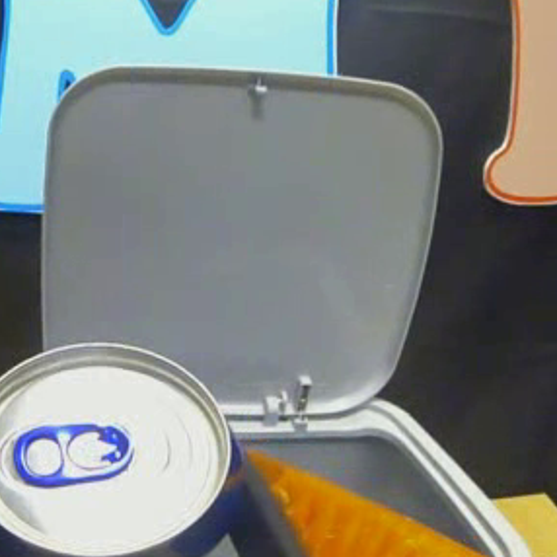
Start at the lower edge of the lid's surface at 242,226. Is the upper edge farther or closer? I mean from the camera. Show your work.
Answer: Normal (right, down, forward): (0.18, 0.38, -0.91)
Result: Closer.
